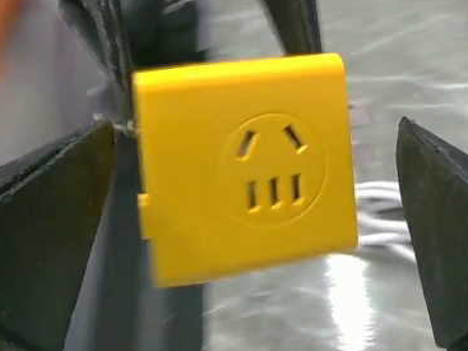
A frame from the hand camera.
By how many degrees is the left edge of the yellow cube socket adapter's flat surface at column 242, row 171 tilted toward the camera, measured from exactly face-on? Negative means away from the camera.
11
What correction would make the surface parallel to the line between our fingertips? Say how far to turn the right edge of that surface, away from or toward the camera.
Turn it toward the camera by 15°
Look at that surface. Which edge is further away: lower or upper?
Lower
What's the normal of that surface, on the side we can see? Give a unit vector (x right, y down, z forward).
[0.18, 0.21, -0.96]
